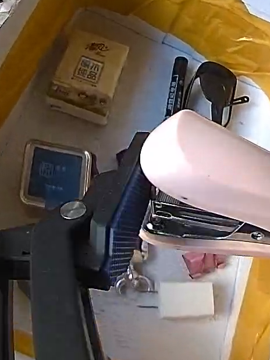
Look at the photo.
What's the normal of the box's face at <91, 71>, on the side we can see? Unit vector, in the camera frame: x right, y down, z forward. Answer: [0.17, -0.27, -0.95]
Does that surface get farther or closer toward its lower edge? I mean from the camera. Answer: closer
